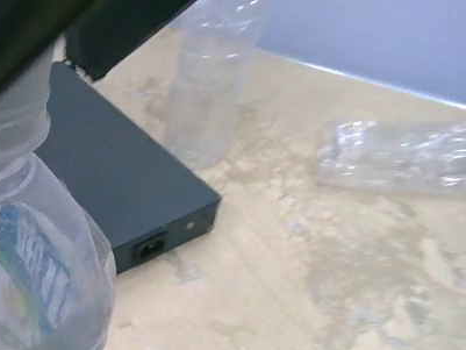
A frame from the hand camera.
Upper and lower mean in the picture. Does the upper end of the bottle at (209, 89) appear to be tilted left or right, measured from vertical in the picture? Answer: right
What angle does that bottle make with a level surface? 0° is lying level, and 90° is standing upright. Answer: 88°
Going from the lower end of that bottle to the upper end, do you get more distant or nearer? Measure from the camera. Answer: nearer
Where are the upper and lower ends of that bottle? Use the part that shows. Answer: (227, 0) and (192, 168)
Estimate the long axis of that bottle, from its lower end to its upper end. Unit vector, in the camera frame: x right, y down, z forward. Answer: (0.17, -0.77, -0.62)
